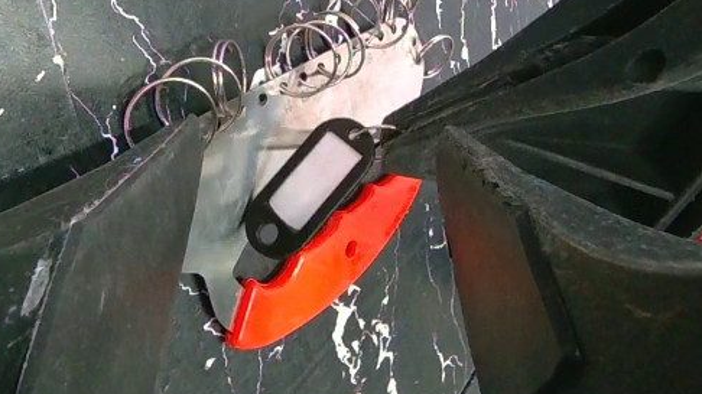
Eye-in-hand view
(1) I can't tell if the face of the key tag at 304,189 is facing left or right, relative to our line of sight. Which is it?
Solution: Left
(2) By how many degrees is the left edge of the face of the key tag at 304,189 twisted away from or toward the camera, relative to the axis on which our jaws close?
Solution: Away by 11°
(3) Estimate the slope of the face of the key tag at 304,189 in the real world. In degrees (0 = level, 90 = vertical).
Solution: 63°
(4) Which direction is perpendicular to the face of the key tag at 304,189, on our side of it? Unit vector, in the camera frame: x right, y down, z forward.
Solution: (-0.14, 0.05, -0.99)
